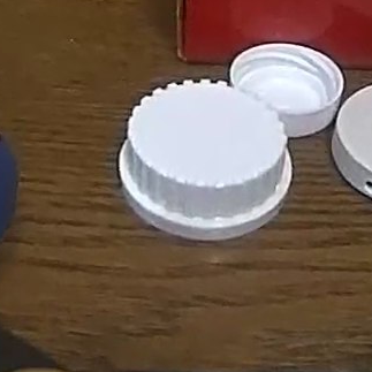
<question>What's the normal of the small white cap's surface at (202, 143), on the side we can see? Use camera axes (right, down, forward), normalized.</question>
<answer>[0.03, -0.67, -0.74]</answer>
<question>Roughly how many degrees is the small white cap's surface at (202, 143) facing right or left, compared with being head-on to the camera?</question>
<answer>4° right</answer>
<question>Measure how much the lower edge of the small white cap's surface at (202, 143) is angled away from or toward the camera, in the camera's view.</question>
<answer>45° toward the camera</answer>
